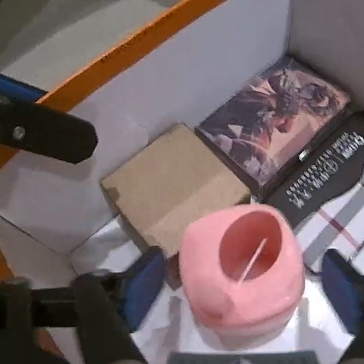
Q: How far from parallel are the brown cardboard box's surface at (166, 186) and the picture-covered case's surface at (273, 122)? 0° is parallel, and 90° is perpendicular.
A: 2 degrees
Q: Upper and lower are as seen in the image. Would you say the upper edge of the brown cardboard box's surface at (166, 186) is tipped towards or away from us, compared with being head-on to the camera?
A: away from us
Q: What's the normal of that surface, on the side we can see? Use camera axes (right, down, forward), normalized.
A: [-0.14, -0.42, -0.89]
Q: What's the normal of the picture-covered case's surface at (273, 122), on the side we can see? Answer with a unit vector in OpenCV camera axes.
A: [-0.17, -0.44, -0.88]
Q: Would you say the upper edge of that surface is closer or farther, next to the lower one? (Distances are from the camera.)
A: farther
